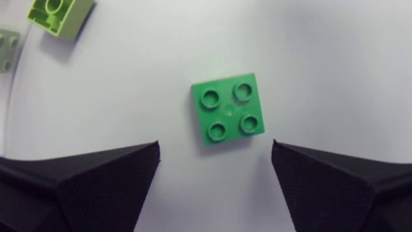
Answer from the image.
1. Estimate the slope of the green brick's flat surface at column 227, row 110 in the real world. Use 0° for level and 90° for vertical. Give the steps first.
Normal (right, down, forward): [0.02, 0.16, -0.99]
Up: [0.06, 0.17, -0.98]
Result: 2 degrees
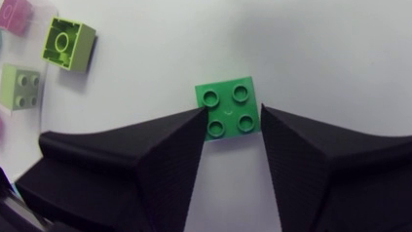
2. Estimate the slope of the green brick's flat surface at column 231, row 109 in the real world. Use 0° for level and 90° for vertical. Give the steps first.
Normal (right, down, forward): [-0.12, 0.16, -0.98]
Up: [-0.07, 0.13, -0.99]
Result: 3 degrees
